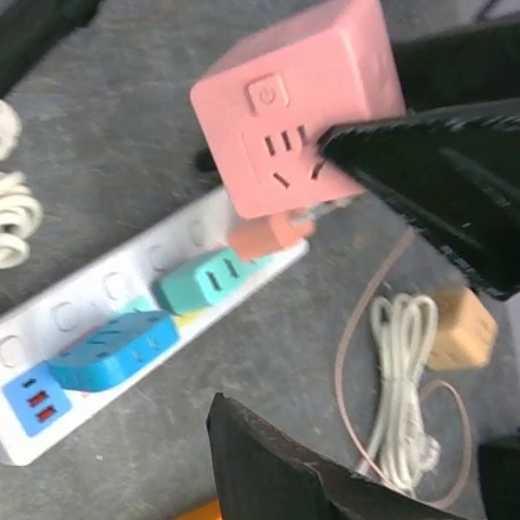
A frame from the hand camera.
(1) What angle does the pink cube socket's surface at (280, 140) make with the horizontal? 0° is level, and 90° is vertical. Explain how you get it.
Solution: Normal (right, down, forward): (-0.30, 0.52, -0.80)
Up: (0.72, -0.21, -0.66)
Result: 78°
